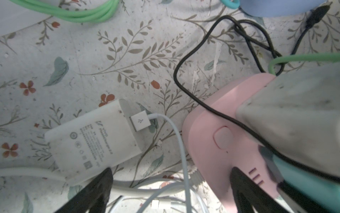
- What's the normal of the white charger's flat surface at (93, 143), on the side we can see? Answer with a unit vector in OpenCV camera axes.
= (0.10, 0.07, -0.99)
